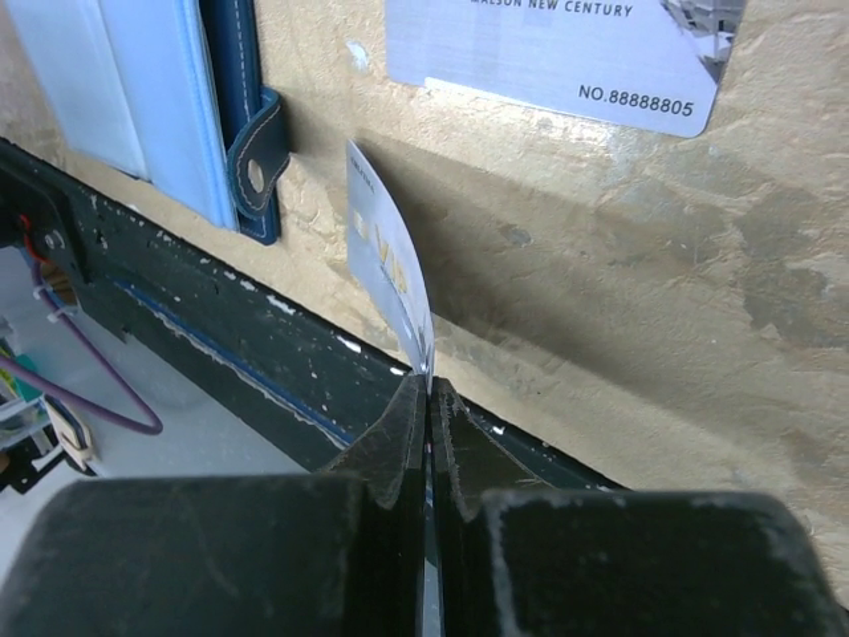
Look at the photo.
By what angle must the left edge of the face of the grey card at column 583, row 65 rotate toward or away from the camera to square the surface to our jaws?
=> turn it 36 deg toward the camera
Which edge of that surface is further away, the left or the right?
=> the left edge
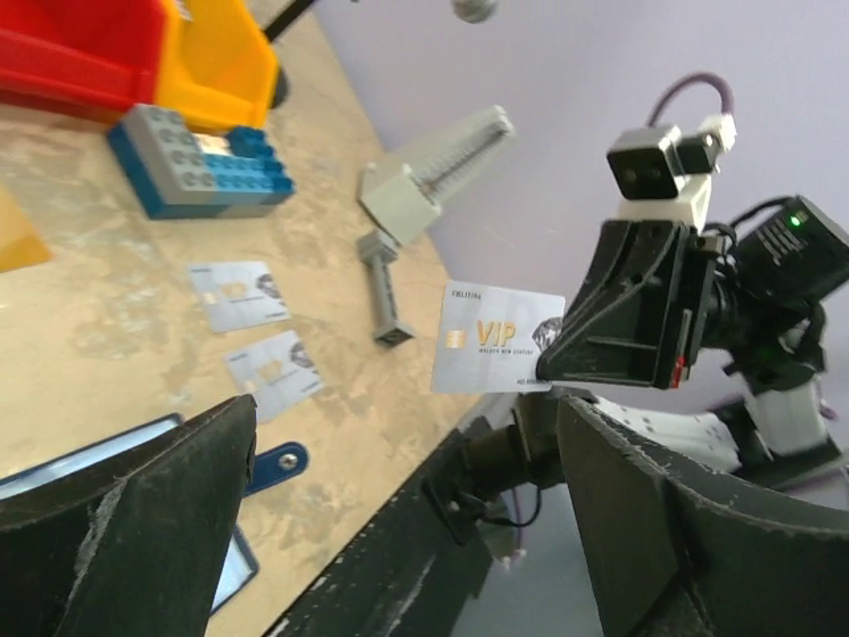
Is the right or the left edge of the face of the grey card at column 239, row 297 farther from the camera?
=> the right edge
